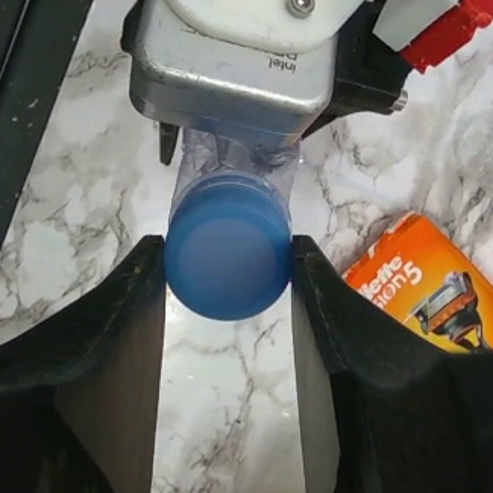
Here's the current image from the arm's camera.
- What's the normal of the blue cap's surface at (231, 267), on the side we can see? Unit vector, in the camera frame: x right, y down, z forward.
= (0.08, 0.37, -0.93)
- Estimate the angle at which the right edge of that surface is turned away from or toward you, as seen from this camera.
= away by 3 deg
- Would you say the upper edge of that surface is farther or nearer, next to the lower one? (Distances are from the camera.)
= nearer
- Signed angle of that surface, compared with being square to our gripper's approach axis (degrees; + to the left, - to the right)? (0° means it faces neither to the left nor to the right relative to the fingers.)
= -6
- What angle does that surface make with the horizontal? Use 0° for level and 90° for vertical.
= 7 deg
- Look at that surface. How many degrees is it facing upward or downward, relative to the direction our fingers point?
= up by 35 deg
